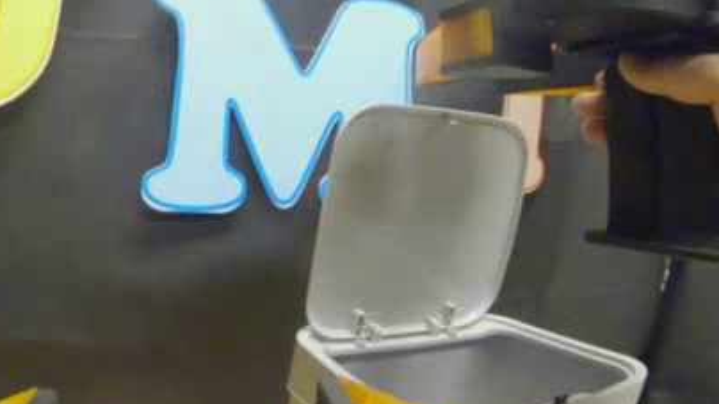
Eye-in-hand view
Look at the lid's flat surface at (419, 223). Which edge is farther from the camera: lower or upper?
Lower.
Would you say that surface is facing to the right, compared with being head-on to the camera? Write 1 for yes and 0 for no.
1
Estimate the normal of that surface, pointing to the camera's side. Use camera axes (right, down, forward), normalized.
(0.51, 0.16, -0.85)
